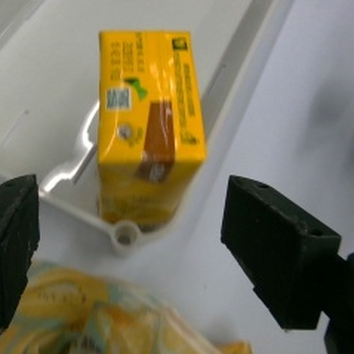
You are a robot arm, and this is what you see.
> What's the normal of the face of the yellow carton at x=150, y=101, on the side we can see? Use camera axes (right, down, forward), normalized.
[0.19, -0.33, -0.92]
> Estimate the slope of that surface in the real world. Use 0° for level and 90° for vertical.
2°
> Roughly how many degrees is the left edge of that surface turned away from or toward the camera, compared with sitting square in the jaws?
1° away from the camera
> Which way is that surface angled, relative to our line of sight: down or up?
Up
